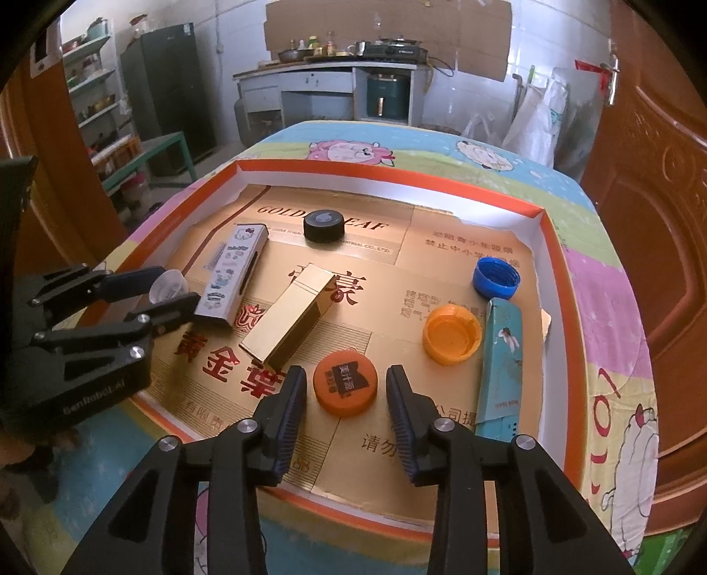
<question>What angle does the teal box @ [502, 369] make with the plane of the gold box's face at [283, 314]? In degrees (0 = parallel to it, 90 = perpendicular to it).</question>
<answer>1°</answer>
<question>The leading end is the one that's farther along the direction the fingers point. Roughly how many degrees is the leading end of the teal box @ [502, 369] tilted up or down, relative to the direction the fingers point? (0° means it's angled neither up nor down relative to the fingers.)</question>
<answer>43° up</answer>
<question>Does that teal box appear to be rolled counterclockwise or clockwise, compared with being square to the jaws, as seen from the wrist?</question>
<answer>clockwise</answer>
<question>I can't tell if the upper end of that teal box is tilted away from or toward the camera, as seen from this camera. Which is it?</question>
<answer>away</answer>
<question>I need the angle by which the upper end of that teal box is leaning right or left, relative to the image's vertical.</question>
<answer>5° right</answer>
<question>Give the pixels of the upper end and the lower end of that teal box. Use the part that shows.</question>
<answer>[505, 298] and [492, 440]</answer>
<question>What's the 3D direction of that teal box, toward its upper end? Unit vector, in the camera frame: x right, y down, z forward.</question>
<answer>x=0.32, y=-0.77, z=0.56</answer>
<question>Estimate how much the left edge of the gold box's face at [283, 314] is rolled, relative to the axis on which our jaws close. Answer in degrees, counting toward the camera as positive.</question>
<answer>-3</answer>
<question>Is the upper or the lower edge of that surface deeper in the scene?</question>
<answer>upper</answer>
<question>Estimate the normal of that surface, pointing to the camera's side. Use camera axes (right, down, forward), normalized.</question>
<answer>x=-0.04, y=-0.58, z=-0.81</answer>
